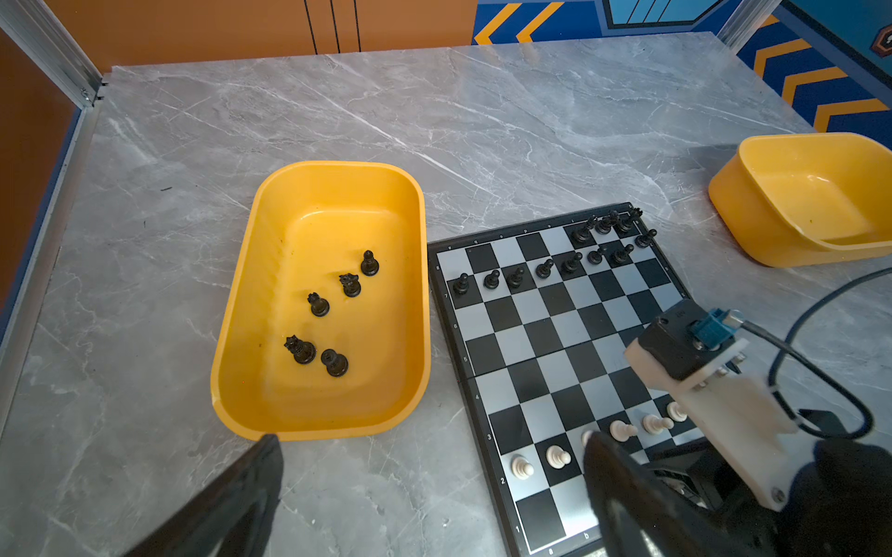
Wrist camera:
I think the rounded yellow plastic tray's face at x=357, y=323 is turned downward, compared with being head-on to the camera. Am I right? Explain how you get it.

Normal (right, down, forward): [0.11, -0.45, -0.89]
Result: No.

